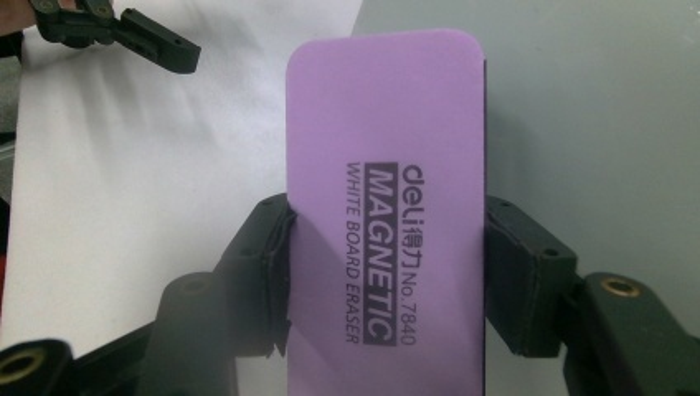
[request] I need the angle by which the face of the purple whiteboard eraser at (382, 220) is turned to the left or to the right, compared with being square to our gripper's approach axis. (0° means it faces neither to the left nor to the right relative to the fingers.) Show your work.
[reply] Normal (right, down, forward): (-0.18, 0.00, -0.98)
Fingers: (-0.01, -0.31, 0.95)
Result: 12 deg to the left
